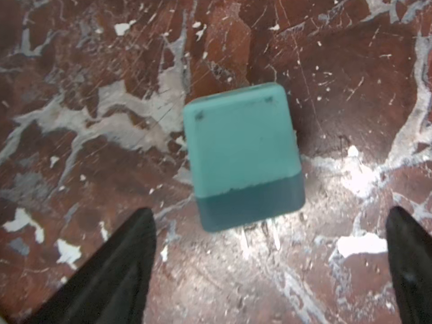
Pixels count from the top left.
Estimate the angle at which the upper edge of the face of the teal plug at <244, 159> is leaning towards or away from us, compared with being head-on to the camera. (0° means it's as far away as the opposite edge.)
16° towards us.
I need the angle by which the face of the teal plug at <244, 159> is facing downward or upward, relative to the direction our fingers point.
29° upward.
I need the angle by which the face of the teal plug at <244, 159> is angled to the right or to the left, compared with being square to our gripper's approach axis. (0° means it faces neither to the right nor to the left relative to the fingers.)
6° to the right.
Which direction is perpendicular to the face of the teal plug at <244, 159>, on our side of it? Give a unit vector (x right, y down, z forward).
[-0.06, 0.28, -0.96]
